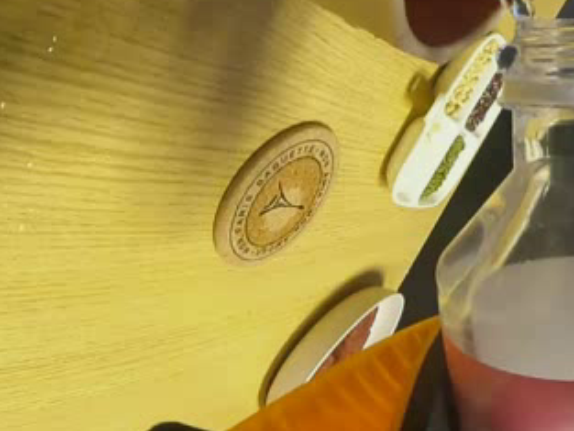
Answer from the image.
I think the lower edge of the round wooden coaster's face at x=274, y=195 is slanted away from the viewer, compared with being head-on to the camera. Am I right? Yes
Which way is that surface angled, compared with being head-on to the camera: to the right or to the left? Right
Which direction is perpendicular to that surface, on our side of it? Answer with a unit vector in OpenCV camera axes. (0.75, 0.47, -0.46)
